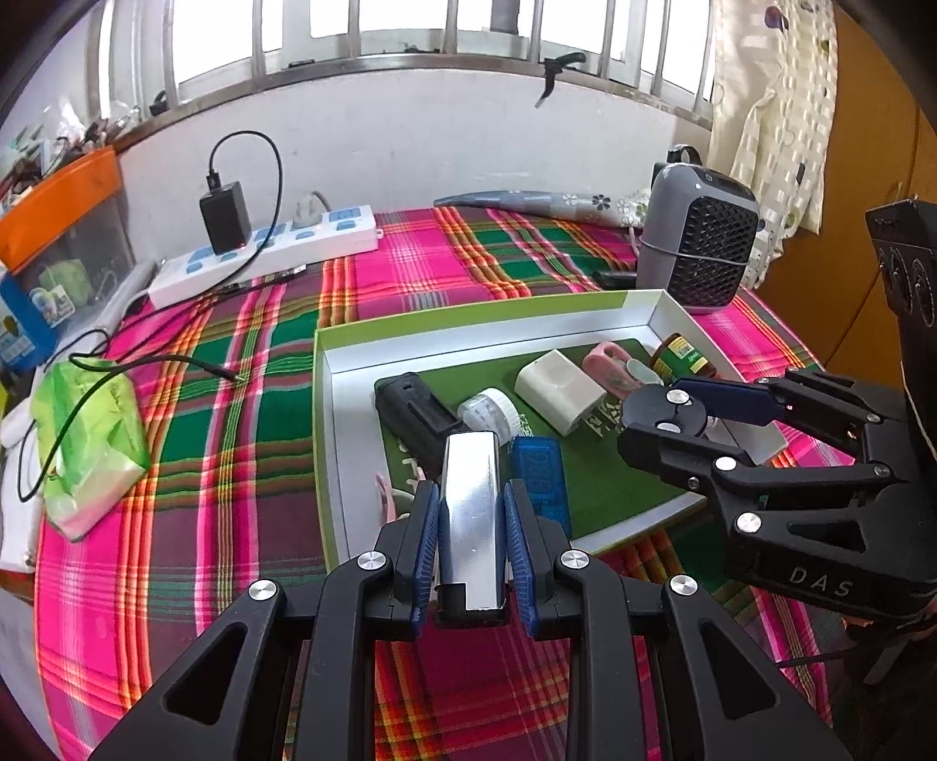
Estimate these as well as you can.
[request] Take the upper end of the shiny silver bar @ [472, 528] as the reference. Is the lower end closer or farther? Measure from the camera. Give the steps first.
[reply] Ends: lower [473, 624]; upper [470, 432]
Axis, upper to lower (right, down, forward): x=0.01, y=0.60, z=-0.80
Result: Closer.
